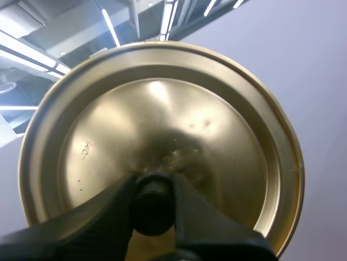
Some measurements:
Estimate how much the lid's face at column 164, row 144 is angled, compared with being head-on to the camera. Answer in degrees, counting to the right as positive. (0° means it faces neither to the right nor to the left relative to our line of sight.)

-4

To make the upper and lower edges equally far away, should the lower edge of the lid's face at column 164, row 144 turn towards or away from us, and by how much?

turn it 6° towards us

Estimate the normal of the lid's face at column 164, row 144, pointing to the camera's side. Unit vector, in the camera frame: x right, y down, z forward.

(-0.03, 0.04, -1.00)

